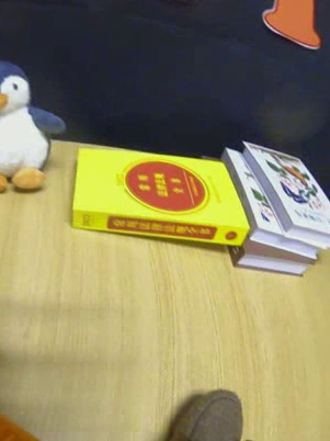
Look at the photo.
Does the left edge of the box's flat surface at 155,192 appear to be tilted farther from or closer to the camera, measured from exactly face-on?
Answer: closer
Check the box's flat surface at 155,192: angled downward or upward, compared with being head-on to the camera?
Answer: up
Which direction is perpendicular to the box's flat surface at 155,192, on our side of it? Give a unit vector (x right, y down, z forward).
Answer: [0.22, -0.71, -0.67]
